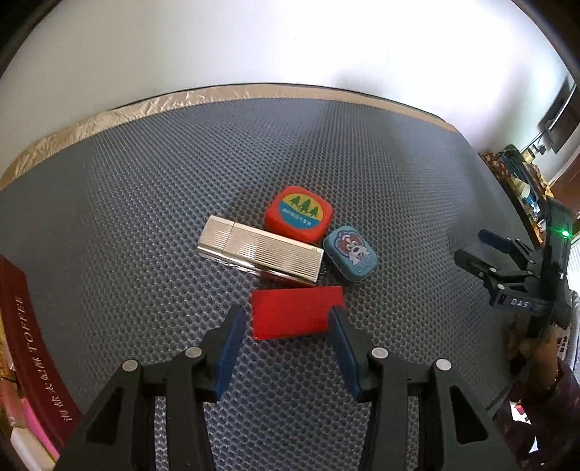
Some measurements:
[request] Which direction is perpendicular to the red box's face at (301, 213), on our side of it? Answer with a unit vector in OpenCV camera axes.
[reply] x=0.16, y=-0.47, z=-0.87
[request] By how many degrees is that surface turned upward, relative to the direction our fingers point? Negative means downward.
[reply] 40
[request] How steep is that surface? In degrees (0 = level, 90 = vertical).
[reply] 1 degree
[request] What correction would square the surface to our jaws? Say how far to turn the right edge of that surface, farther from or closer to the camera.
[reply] turn it 8 degrees closer to the camera
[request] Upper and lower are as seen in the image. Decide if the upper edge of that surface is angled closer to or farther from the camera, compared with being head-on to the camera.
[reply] farther
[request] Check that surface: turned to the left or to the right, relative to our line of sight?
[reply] right
